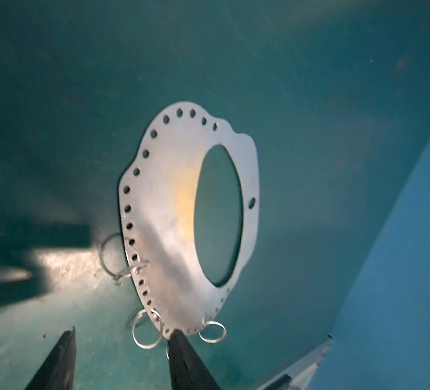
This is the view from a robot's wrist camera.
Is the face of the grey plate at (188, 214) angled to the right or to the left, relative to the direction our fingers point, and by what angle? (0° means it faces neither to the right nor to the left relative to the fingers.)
28° to the right

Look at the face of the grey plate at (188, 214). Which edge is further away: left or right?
The right edge

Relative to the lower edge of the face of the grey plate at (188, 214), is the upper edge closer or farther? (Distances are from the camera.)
Closer

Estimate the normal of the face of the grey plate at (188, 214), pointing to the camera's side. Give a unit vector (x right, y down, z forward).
(0.77, 0.28, -0.58)

